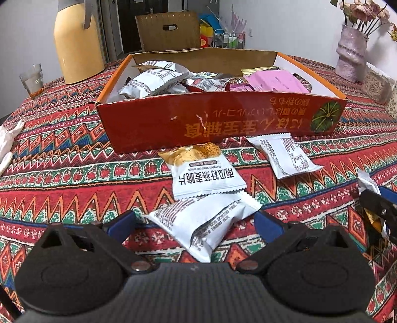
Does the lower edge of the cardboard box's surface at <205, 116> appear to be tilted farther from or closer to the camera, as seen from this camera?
Farther.

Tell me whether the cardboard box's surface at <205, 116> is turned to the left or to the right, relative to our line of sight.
Right.

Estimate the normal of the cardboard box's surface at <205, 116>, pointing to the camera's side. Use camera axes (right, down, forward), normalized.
x=0.15, y=0.76, z=-0.63

